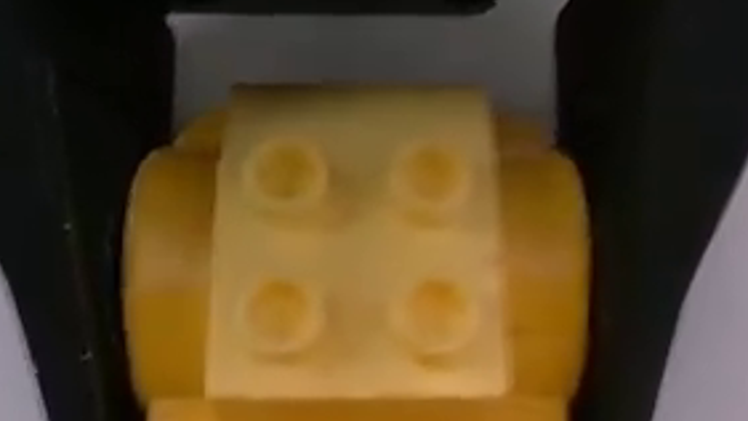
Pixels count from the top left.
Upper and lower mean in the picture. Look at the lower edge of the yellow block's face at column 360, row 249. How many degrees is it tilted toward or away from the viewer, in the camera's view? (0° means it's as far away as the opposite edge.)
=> Toward the viewer by 19 deg.
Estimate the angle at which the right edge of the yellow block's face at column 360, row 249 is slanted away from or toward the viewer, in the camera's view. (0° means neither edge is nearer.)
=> 0 deg.
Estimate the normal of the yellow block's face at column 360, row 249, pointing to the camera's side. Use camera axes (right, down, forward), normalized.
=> (0.01, -0.36, -0.93)
